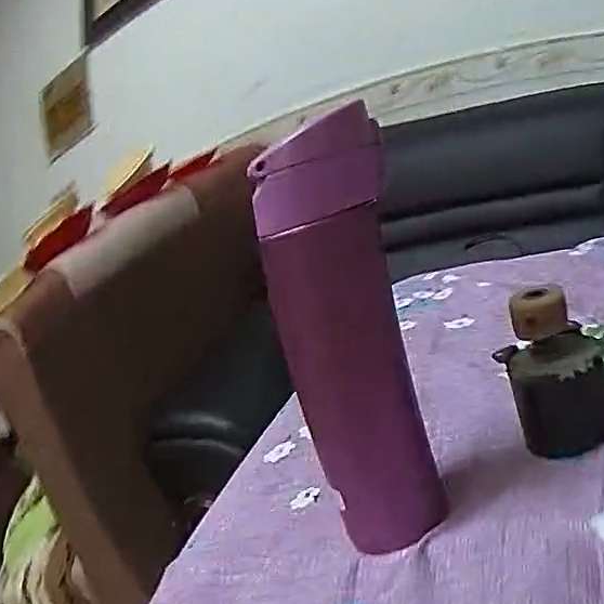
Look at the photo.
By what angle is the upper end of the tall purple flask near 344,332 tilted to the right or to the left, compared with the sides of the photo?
11 deg to the left
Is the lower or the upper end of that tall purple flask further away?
The lower end
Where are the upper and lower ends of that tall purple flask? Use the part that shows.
317,110 and 403,548
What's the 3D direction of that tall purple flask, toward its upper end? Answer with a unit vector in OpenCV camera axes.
(-0.25, -0.95, -0.16)
